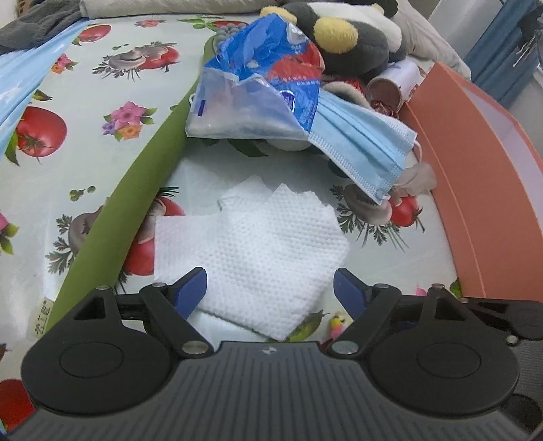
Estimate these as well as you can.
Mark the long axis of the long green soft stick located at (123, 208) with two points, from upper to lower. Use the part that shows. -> (210, 90) and (64, 340)
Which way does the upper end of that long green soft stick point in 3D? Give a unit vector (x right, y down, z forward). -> (0.26, -0.82, 0.51)
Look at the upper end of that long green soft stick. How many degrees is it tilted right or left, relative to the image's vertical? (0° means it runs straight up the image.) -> 30 degrees right.
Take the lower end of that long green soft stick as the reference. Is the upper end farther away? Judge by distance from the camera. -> Yes.
